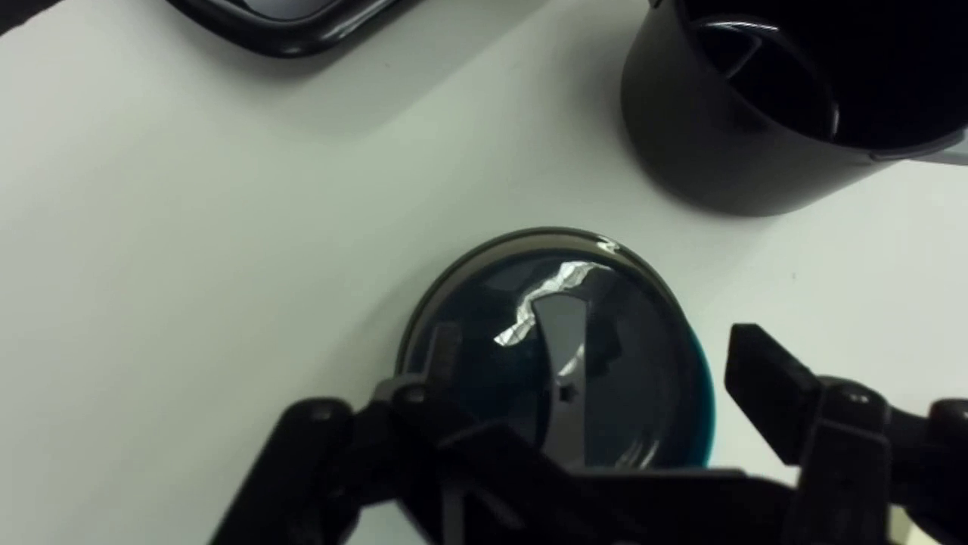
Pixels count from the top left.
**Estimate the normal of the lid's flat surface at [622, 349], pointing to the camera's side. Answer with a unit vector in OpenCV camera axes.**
[0.11, -0.21, -0.97]

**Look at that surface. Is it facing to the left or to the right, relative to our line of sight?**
To the right.

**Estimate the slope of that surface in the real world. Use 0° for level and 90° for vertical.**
3°.

